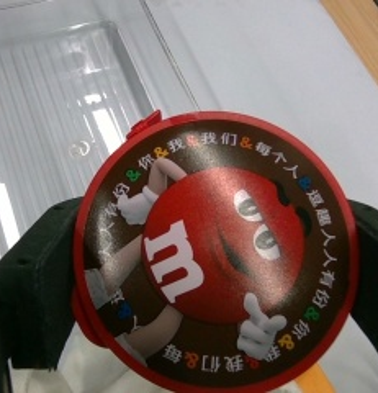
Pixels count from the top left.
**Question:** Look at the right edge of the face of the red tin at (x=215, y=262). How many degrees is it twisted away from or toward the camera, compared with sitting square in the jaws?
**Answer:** 0°

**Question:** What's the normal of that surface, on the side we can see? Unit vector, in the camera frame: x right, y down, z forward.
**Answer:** x=0.03, y=-0.11, z=-0.99

